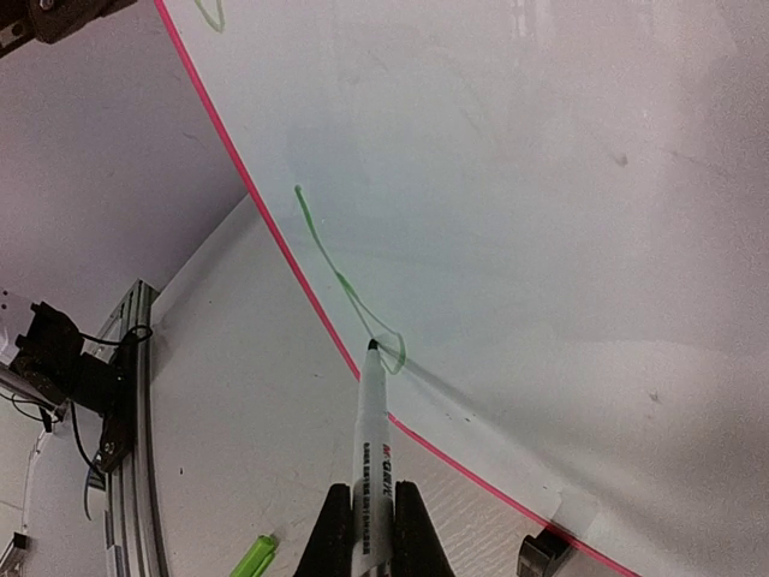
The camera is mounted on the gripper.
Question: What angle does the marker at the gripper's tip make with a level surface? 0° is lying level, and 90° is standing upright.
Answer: 19°

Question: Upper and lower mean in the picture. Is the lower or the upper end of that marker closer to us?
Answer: lower

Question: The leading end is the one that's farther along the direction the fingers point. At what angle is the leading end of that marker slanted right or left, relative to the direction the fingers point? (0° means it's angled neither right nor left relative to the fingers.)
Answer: 0°

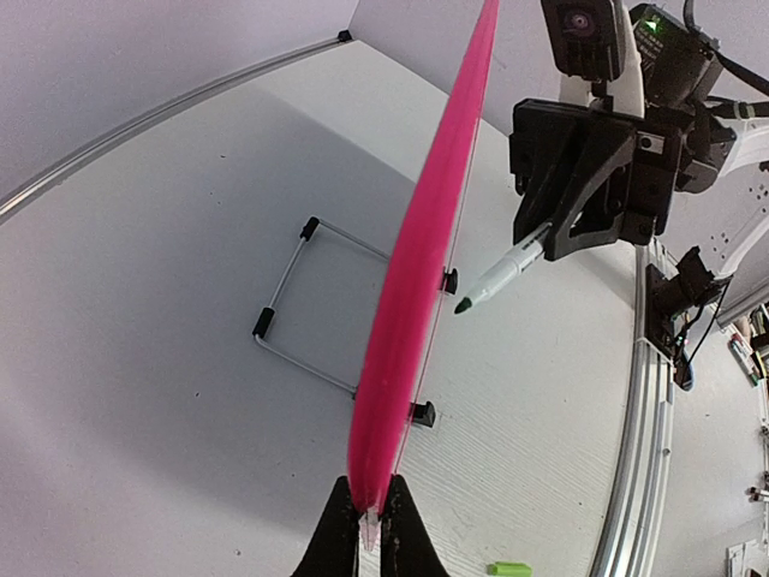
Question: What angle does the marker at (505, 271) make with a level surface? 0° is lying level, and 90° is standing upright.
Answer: 7°

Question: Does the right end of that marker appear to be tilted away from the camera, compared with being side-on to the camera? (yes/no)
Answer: yes

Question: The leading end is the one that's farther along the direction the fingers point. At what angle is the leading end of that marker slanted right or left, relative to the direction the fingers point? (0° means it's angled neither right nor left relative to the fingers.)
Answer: 48° right

